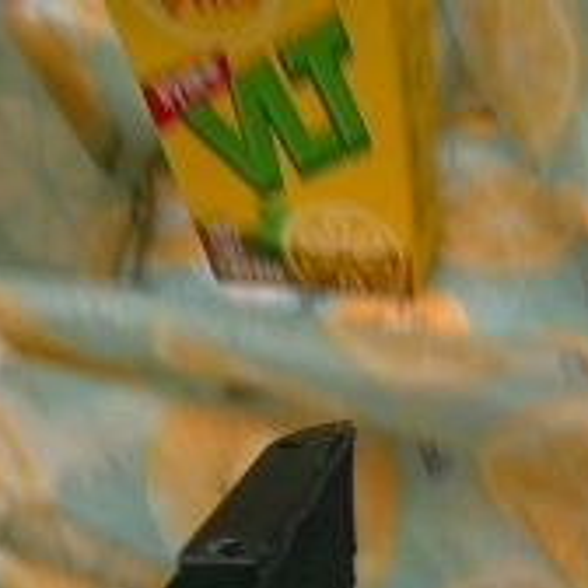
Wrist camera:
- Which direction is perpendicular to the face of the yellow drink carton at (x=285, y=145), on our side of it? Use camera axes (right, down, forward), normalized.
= [-0.18, 0.69, -0.70]
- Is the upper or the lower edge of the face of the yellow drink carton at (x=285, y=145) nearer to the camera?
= The upper edge.
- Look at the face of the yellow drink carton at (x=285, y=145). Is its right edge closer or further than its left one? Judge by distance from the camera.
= Closer.
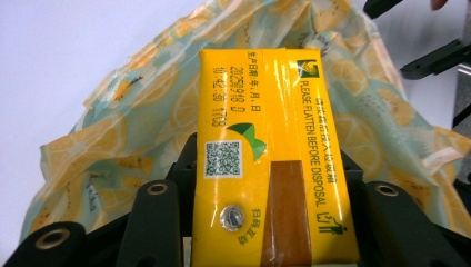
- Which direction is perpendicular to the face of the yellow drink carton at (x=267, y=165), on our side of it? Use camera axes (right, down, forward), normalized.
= [0.03, -0.37, -0.93]
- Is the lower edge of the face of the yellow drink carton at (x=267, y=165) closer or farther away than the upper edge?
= Closer.
